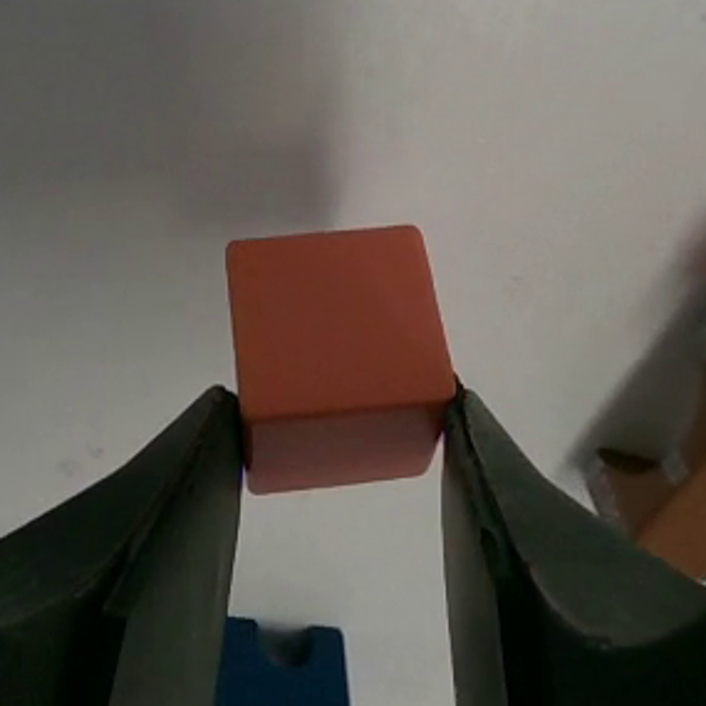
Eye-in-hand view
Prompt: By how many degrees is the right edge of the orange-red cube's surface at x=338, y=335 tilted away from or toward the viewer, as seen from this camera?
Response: 3 degrees away

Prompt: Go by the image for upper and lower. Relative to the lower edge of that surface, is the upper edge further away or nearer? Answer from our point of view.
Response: Further away

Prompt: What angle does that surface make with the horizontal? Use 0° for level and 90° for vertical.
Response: 67 degrees

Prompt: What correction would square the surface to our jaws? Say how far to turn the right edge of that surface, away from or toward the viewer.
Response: Turn it 5 degrees toward the viewer

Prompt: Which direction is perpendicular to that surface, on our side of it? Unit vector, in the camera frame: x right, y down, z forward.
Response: x=0.06, y=-0.45, z=-0.89

